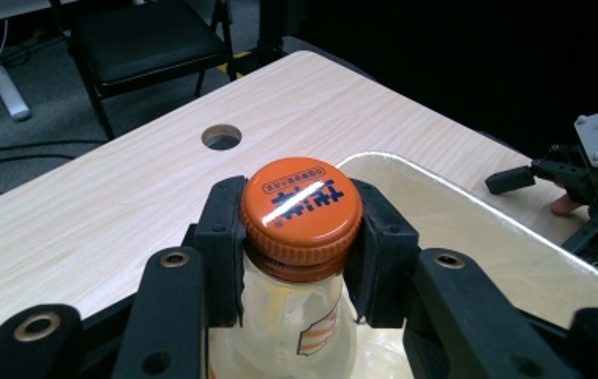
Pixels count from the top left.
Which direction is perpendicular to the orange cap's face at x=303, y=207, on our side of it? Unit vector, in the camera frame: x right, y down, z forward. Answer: (0.05, -0.71, -0.70)
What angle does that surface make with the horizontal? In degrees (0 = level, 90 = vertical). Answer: 5 degrees
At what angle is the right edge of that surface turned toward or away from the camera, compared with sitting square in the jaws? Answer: toward by 1 degree
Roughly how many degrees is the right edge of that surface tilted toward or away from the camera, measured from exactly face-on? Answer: away by 5 degrees
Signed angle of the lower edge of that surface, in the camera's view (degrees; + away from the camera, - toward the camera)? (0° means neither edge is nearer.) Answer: -43
